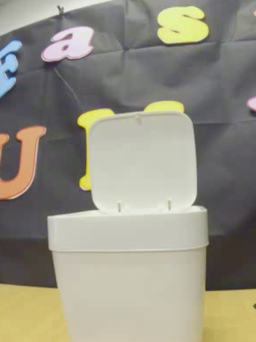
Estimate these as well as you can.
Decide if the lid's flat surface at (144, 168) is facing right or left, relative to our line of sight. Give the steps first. Normal (right, down, forward): (-0.26, -0.06, -0.96)
Result: Left.
